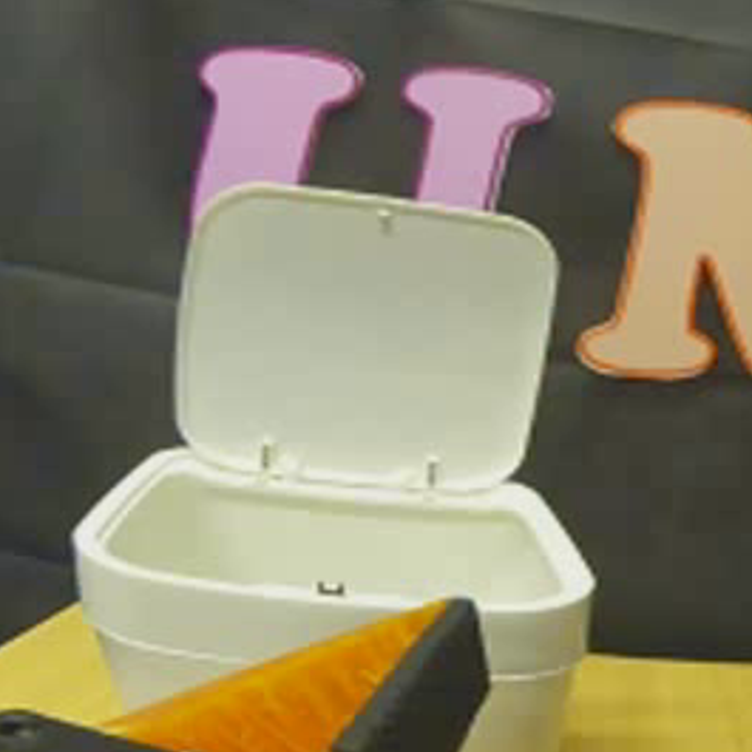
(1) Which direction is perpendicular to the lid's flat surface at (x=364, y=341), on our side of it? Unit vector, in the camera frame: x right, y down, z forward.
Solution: x=-0.06, y=0.26, z=-0.97
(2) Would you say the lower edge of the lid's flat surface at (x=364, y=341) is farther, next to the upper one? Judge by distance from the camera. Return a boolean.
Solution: True
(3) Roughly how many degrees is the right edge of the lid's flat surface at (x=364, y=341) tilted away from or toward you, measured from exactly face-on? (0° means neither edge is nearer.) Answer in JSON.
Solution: {"direction": "toward", "degrees": 4}
